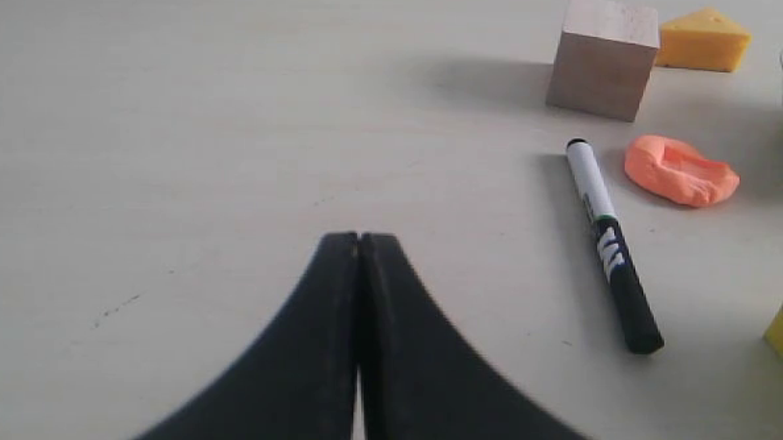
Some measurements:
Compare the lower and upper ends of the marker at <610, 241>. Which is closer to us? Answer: the lower end
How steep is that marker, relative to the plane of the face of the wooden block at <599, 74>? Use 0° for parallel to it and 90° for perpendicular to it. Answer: 74°
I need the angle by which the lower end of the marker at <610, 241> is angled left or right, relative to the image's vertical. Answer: right by 19°
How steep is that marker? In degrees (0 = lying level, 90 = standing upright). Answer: 0°
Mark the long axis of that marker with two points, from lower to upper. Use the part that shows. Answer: <649, 353> and <575, 138>
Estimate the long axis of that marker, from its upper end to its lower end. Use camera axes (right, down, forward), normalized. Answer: x=-0.02, y=0.71, z=-0.70
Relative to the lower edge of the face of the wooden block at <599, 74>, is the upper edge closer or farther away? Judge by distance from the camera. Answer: closer
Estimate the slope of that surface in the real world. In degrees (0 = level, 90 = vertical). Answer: 89°
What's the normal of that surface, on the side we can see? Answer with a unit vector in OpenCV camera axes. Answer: x=-0.30, y=0.68, z=-0.68
